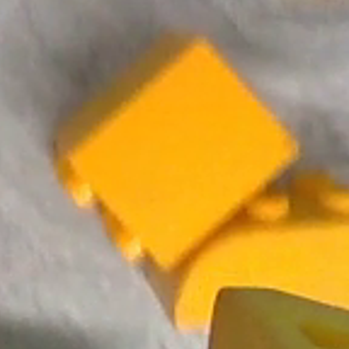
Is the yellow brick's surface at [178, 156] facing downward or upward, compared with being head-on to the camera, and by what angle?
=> 10 degrees down
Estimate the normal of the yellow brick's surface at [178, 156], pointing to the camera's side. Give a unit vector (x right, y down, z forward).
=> [0.20, 0.19, -0.96]
